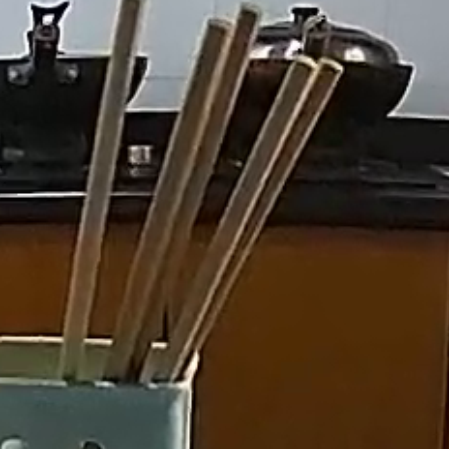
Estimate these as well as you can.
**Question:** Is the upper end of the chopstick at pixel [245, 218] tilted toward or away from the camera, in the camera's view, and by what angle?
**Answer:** toward the camera by 23°

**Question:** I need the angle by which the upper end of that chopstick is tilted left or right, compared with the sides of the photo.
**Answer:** right by 26°

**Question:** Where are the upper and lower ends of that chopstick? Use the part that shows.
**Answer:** [324, 54] and [167, 382]

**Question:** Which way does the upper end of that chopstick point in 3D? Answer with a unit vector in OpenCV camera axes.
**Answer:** [0.39, -0.83, -0.40]

